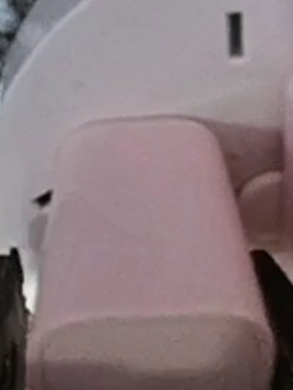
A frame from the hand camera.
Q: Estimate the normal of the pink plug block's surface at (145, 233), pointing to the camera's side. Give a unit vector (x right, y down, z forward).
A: x=-0.03, y=-0.81, z=-0.59
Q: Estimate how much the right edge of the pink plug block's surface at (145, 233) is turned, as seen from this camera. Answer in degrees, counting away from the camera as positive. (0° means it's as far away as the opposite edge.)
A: -3
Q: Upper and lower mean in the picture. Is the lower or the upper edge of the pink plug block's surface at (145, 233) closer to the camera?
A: Lower.
